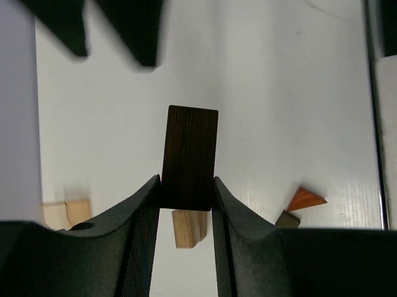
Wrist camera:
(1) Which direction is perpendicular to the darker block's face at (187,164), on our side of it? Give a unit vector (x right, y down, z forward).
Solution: x=0.05, y=-0.12, z=-0.99
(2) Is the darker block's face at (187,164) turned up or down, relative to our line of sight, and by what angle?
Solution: up by 3°
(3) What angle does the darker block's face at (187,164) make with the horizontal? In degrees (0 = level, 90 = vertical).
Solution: 24°
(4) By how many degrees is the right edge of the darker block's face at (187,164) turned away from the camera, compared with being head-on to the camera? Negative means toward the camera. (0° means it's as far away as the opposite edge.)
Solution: 0
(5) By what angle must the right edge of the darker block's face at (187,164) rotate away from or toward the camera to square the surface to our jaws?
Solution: turn it toward the camera by 3°
